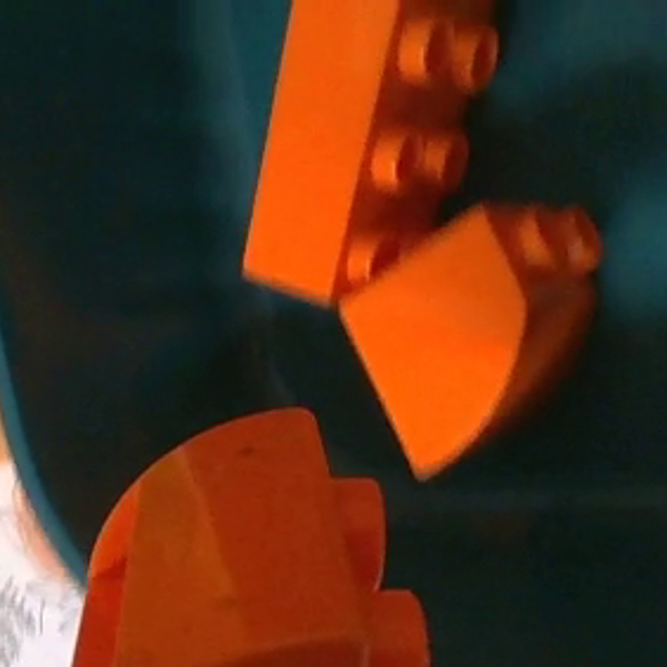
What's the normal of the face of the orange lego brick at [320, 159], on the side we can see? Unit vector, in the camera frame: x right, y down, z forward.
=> [-0.52, 0.09, -0.85]
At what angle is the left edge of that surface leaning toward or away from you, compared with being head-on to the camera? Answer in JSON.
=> {"direction": "away", "degrees": 32}
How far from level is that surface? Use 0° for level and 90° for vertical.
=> 1 degree.
